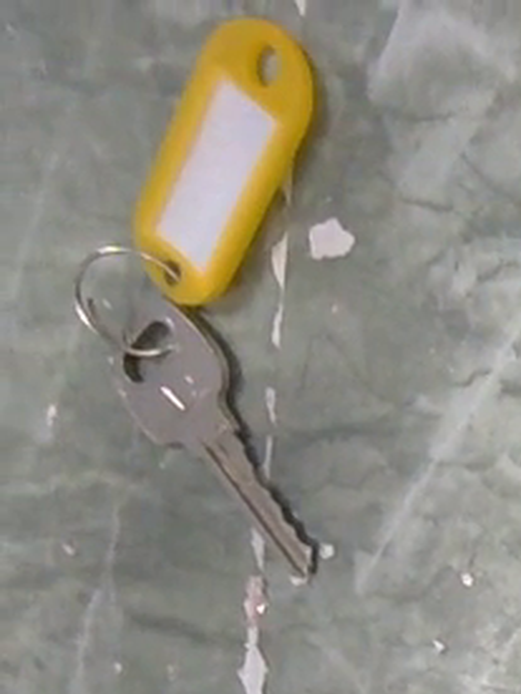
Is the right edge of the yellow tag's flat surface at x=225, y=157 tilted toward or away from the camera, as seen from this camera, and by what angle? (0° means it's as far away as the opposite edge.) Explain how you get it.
Normal (right, down, forward): x=-0.71, y=-0.03, z=-0.70
Result: 47° toward
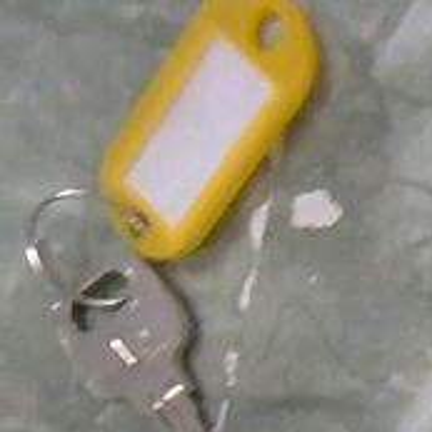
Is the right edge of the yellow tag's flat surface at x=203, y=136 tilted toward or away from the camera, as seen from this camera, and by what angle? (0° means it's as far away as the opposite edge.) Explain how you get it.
Normal (right, down, forward): x=-0.65, y=-0.18, z=-0.74
Result: 42° toward
